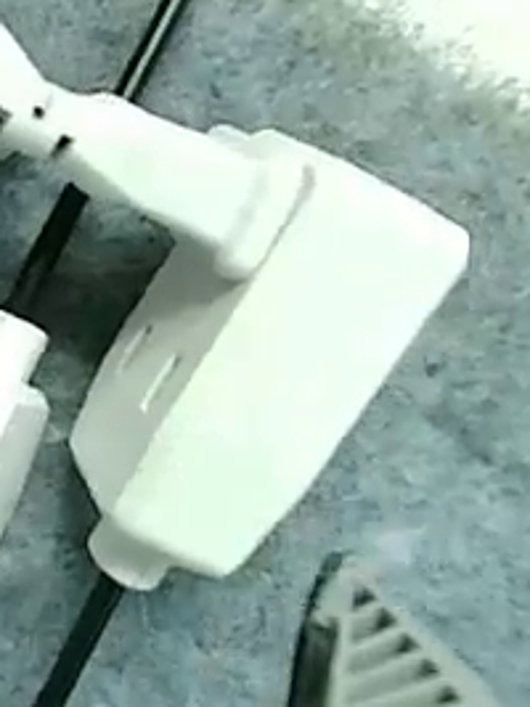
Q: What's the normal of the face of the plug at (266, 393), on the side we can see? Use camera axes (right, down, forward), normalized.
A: x=0.22, y=0.28, z=-0.94
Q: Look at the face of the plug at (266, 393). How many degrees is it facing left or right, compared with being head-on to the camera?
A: 13° right
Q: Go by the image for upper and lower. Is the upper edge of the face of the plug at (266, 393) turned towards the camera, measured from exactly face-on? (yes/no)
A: yes
